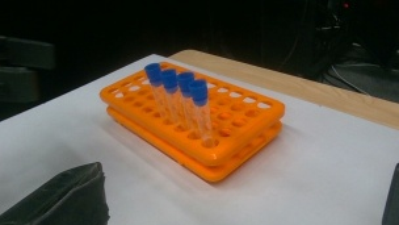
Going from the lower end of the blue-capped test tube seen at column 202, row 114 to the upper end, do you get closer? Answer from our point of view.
Yes.
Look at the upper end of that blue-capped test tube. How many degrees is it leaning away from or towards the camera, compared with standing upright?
6 degrees towards.
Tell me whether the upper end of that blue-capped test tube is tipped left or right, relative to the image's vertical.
Left.
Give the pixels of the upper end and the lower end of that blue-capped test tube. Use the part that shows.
column 197, row 79 and column 207, row 147
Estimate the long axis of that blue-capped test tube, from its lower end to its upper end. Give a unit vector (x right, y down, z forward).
x=-0.12, y=-0.79, z=-0.60
